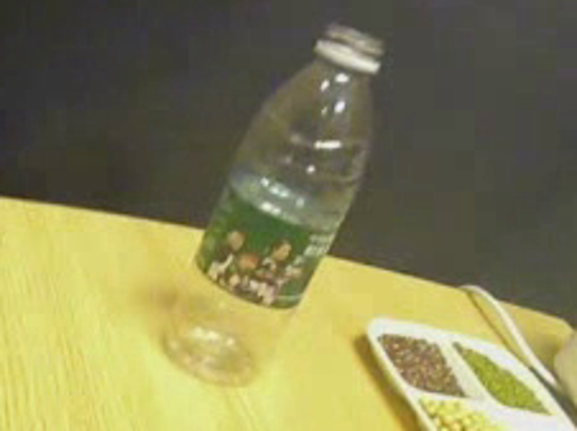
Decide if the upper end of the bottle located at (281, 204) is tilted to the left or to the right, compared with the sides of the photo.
Right
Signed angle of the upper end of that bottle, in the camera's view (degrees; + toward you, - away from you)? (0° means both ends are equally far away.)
13
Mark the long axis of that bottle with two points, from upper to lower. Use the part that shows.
(354, 30) and (201, 378)
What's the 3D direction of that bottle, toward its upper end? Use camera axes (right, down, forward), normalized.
x=0.38, y=-0.90, z=-0.21
